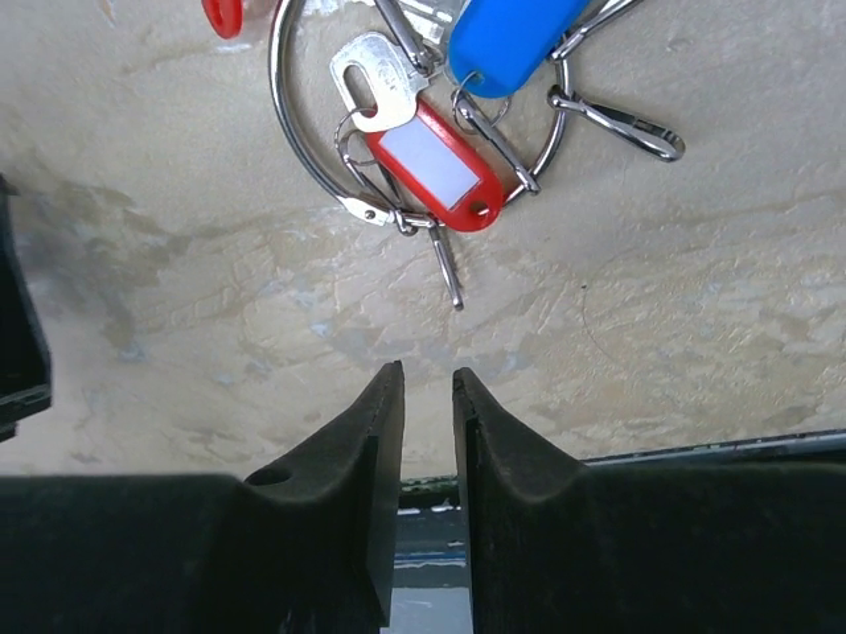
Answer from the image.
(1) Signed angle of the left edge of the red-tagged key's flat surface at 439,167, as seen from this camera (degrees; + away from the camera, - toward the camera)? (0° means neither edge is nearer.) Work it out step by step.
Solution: Normal (right, down, forward): [-0.19, 0.52, -0.83]
Result: 10
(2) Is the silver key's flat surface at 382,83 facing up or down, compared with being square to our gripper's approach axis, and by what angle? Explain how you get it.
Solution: Normal (right, down, forward): [-0.22, 0.58, -0.79]
Fingers: [0.01, -0.77, 0.64]
Result: up by 14°
